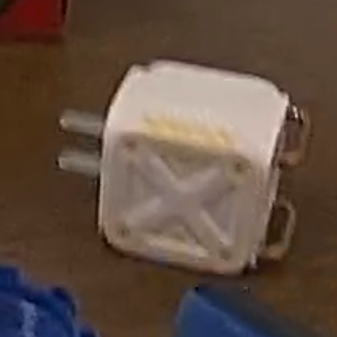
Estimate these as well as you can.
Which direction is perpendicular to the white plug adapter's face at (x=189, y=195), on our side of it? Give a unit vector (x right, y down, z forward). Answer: (-0.25, 0.54, -0.80)
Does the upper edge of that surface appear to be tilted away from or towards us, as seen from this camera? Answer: towards
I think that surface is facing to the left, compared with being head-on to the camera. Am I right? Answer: yes
